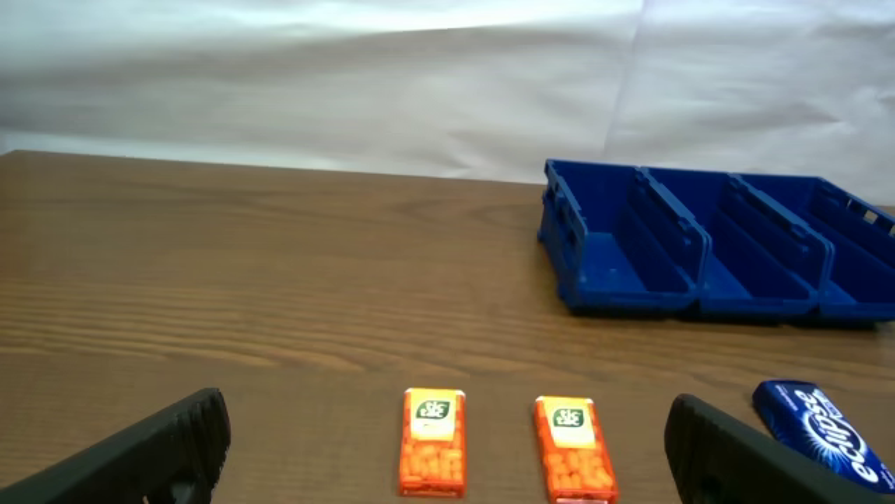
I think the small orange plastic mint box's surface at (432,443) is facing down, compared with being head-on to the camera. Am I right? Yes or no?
no
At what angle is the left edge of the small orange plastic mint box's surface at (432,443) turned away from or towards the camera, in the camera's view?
3° towards the camera
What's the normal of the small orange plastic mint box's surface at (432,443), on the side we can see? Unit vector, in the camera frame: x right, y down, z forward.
x=0.07, y=-0.80, z=-0.59
